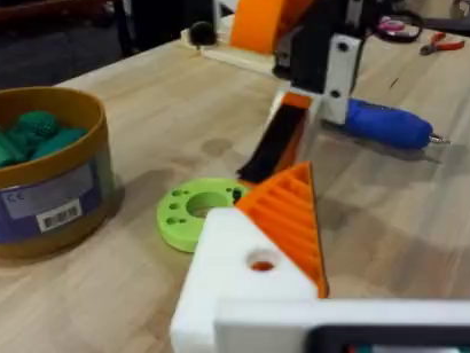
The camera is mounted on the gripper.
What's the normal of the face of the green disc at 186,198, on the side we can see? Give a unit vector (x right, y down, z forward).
(-0.06, -0.80, -0.60)

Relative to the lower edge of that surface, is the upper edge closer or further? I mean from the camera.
Further

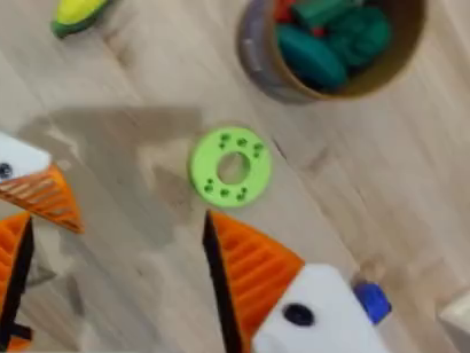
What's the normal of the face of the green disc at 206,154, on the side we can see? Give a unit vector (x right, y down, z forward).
(0.35, 0.13, -0.93)

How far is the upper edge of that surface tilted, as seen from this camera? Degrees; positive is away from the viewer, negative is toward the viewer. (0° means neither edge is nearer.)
-5

